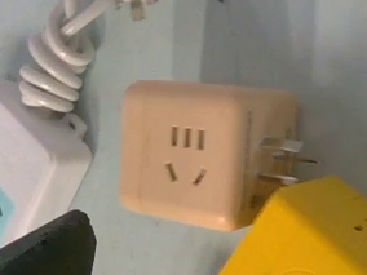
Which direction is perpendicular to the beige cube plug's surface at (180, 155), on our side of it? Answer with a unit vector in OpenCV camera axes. [-0.59, 0.03, -0.81]
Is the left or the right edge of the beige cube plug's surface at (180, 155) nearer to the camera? The right edge
